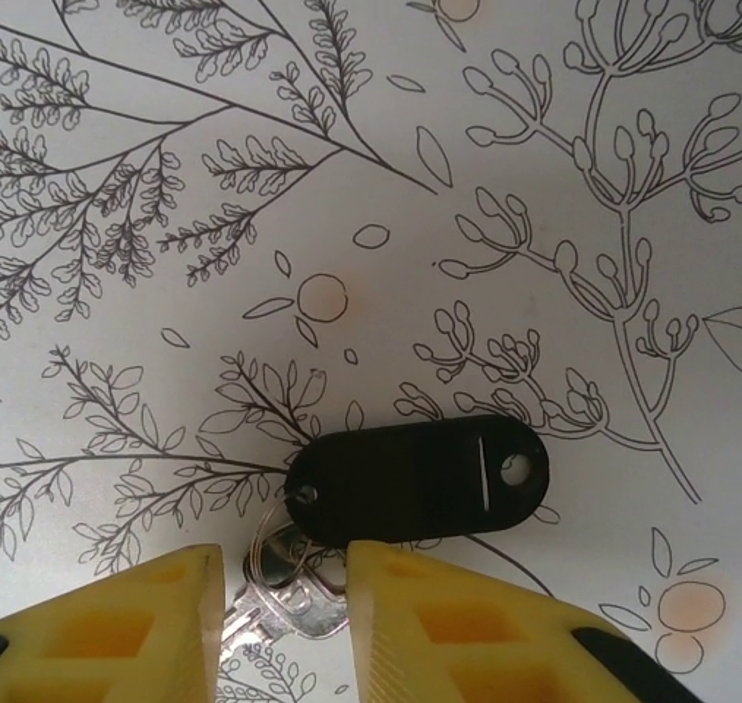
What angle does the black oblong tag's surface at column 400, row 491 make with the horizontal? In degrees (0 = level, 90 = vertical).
1 degree

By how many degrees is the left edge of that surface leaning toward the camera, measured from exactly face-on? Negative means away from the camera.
12

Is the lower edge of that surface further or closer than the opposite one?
further

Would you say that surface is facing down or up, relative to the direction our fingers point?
up

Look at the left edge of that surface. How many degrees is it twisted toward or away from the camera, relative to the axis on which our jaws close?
1 degree away

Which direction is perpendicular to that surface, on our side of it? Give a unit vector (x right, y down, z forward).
x=0.15, y=0.13, z=-0.98

